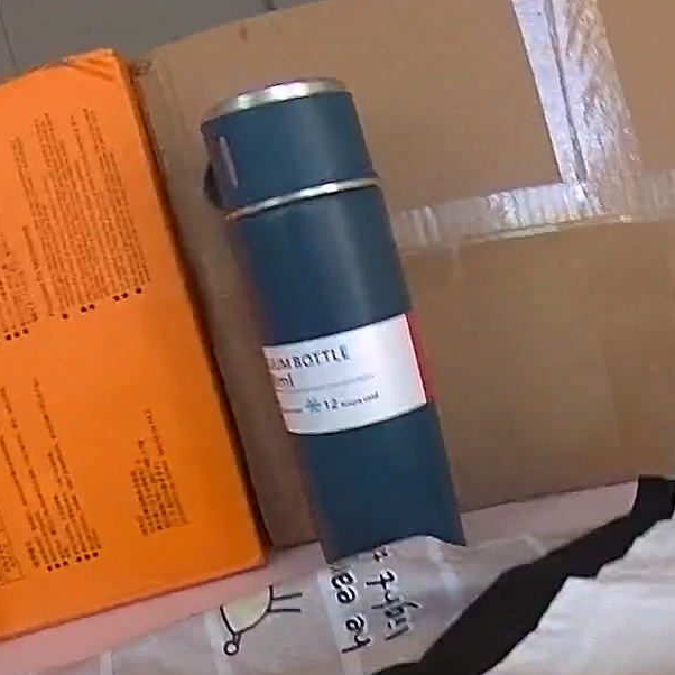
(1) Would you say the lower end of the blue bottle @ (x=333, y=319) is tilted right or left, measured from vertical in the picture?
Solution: Right
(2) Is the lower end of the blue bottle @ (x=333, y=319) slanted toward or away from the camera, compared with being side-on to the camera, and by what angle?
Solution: Away by 6 degrees
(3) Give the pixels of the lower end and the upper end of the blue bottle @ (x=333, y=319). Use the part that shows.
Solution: (x=396, y=558) and (x=266, y=86)
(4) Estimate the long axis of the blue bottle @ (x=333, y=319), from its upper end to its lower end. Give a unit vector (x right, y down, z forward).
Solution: (0.25, 0.96, 0.12)
